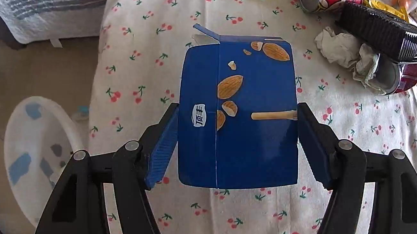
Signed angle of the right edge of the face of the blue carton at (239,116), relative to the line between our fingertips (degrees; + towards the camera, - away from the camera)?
-3
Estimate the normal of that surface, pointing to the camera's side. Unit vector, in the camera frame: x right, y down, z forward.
[-0.08, -0.07, -0.99]
